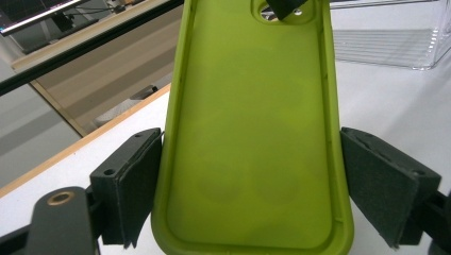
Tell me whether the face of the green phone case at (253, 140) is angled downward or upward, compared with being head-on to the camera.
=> upward
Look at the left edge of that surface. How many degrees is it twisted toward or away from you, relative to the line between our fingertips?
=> 3° away from me
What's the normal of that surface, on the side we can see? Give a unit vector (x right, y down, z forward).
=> [-0.05, -0.28, -0.96]
